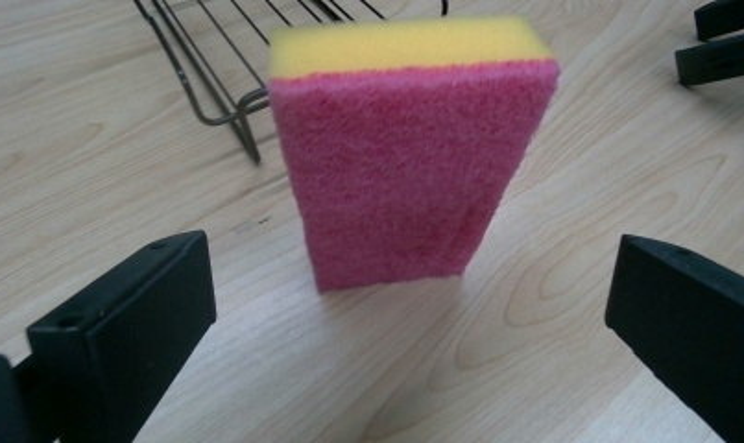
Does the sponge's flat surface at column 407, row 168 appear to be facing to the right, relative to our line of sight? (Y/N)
Y
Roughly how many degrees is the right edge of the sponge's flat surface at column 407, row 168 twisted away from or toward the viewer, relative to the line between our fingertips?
Away by 8°.
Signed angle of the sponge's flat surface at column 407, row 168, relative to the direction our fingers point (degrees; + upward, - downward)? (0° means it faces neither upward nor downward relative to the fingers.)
-41
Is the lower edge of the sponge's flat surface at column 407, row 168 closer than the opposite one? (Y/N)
N
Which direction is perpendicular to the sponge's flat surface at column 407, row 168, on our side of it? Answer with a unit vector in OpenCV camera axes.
x=0.13, y=0.84, z=-0.52
